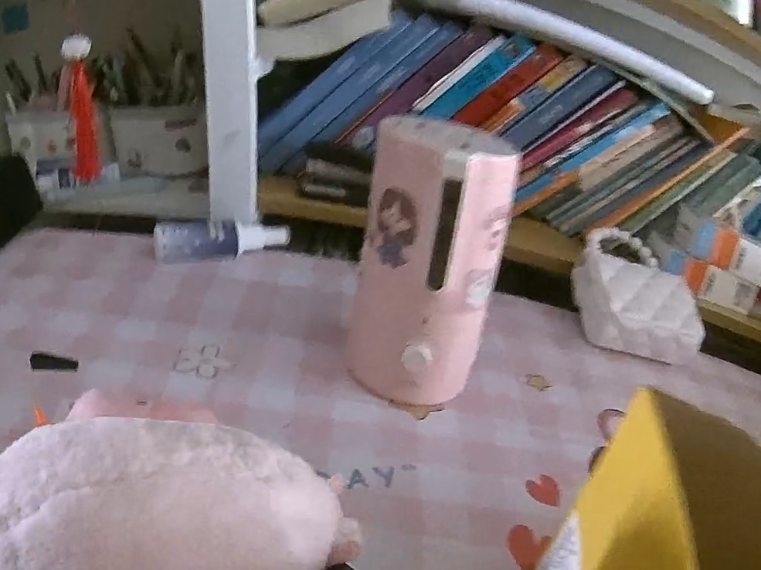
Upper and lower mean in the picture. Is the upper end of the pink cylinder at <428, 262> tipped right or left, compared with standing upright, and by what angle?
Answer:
2 deg left.
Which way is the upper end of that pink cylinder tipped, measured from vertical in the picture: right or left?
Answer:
Right.
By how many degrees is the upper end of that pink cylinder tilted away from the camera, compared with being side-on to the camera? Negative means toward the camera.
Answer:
-24
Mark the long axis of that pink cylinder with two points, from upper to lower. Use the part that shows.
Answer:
<446, 121> and <400, 403>
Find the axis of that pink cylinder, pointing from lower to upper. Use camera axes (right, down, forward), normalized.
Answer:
x=0.14, y=-0.89, z=-0.43
